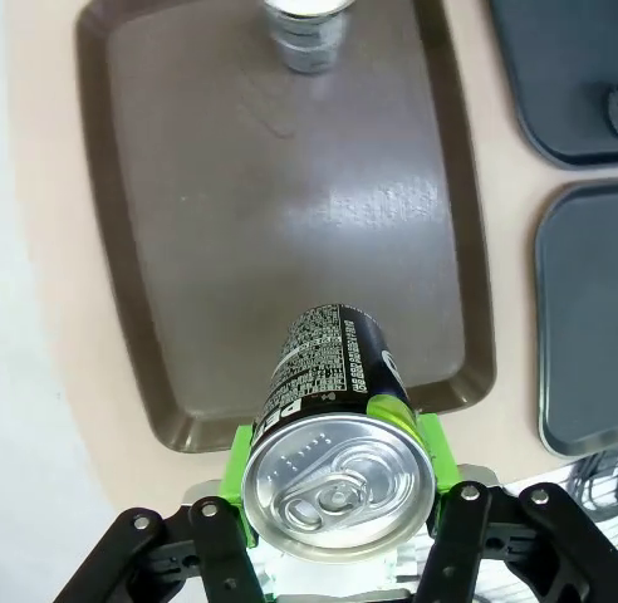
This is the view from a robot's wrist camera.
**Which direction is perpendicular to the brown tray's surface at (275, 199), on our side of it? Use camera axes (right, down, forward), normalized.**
[-0.01, 0.23, -0.97]

